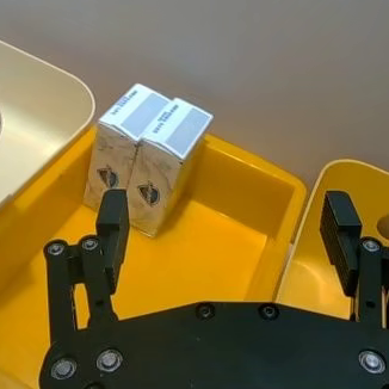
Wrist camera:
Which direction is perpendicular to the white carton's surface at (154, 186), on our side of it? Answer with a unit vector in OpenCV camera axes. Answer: x=-0.39, y=0.62, z=-0.68
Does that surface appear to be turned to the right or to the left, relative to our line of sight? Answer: left
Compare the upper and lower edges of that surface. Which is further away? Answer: lower
